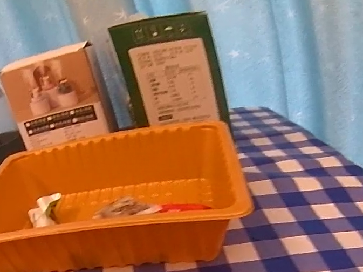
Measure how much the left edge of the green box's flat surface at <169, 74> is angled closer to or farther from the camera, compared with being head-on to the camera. Closer to the camera by 11 degrees.
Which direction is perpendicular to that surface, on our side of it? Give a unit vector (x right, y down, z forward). (0.20, 0.25, -0.95)
